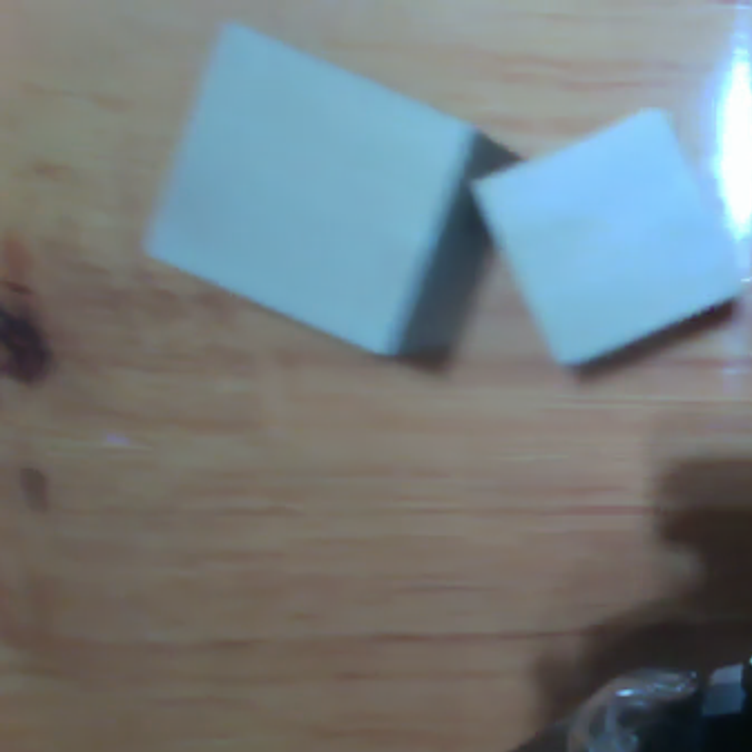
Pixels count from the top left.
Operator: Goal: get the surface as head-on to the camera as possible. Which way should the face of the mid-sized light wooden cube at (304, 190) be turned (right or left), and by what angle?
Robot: Turn it right by 24 deg
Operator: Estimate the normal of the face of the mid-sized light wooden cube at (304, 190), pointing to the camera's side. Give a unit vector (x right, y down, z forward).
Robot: x=-0.35, y=0.08, z=-0.93
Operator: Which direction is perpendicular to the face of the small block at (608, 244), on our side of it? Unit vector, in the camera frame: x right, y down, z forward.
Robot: x=-0.33, y=0.06, z=-0.94
